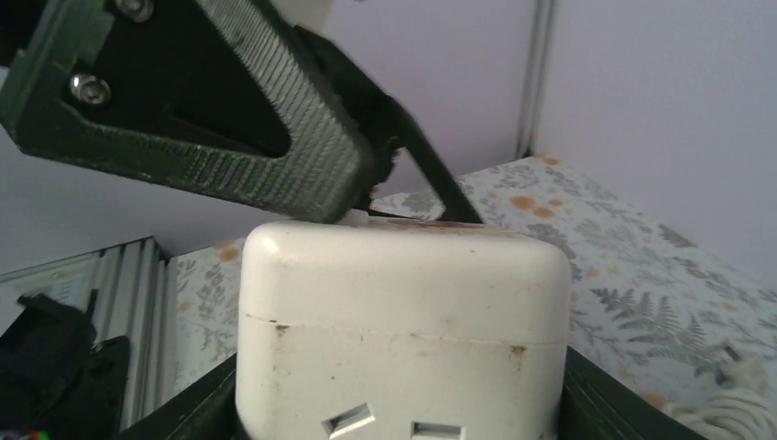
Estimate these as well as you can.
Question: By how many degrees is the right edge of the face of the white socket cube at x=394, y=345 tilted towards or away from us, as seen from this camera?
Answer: 5° towards us

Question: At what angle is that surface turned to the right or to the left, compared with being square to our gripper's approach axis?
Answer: 3° to the left

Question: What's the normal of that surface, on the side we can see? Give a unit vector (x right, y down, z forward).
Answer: x=-0.09, y=0.06, z=-0.99

